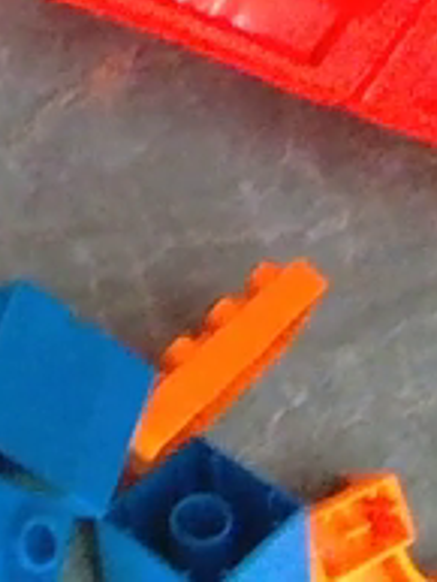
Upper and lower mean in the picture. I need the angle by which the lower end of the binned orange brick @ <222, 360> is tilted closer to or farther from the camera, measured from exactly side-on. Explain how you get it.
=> Ends: lower <127, 458>; upper <314, 266>
Axis, upper to lower (right, down, forward): [-0.61, 0.56, -0.56]
Result: Closer to the camera by 32°.
